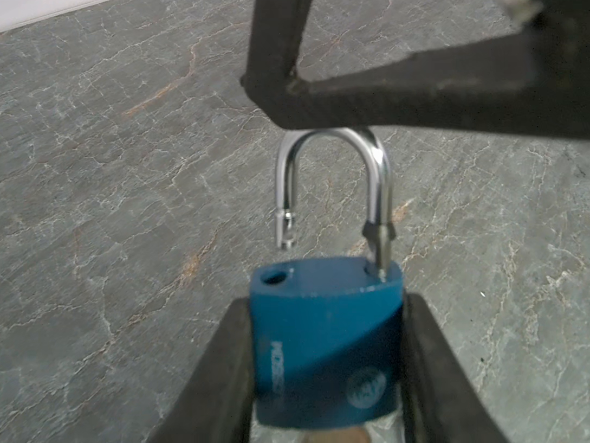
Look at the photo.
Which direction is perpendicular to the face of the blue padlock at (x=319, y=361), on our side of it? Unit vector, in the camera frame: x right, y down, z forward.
x=-0.04, y=0.43, z=-0.90

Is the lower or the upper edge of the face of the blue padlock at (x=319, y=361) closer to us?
Upper

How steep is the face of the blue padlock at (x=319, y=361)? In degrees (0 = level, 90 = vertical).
49°

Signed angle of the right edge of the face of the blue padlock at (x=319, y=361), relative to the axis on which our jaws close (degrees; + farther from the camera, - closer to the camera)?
0

